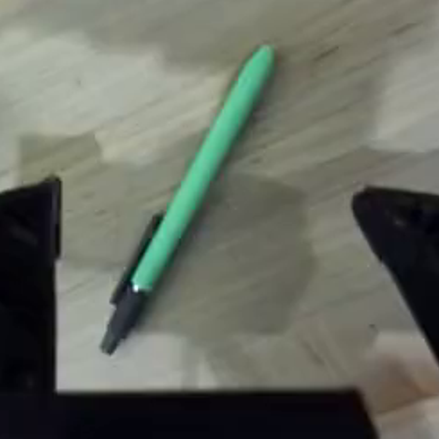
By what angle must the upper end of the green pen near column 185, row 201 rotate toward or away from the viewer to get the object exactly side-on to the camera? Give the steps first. Ends: upper column 271, row 48; lower column 101, row 350
Axis, lower to upper (right, down, forward): [0.49, -0.87, -0.09]
Result: turn it 6 deg away from the viewer
